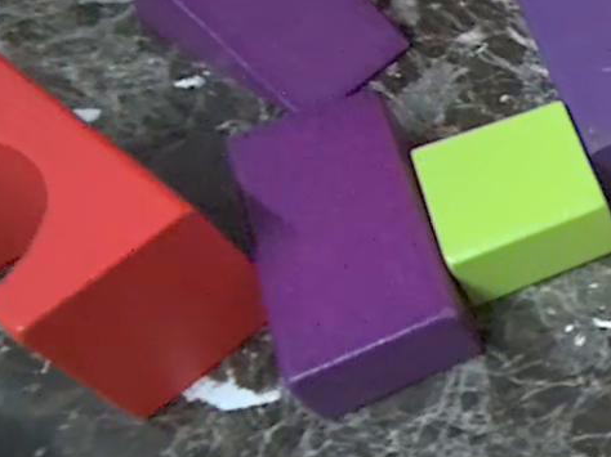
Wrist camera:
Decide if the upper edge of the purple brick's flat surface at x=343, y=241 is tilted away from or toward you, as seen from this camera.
Away from me.
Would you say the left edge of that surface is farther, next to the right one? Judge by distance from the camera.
Yes.
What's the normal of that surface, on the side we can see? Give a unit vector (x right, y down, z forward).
(-0.44, -0.57, -0.69)
